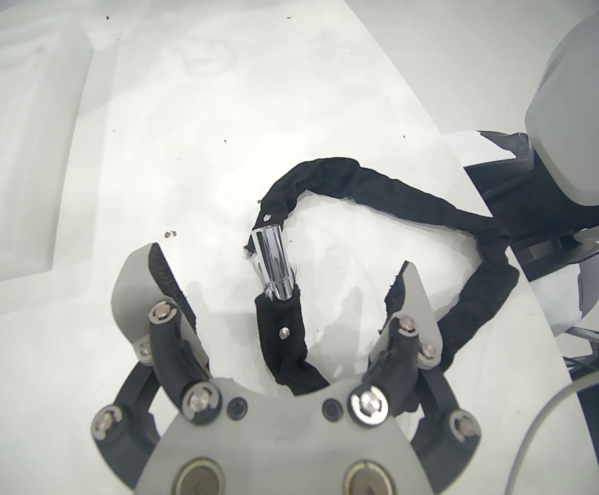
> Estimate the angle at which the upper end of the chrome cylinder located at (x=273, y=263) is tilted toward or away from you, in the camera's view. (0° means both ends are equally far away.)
8° toward.
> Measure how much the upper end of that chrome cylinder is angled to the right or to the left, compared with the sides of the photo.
12° left.
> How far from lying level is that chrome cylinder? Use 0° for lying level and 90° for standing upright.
25°.
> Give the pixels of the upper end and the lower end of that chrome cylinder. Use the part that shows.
(x=265, y=226) and (x=282, y=301)
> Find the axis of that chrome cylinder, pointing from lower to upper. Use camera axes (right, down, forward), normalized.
(-0.20, -0.97, -0.09)
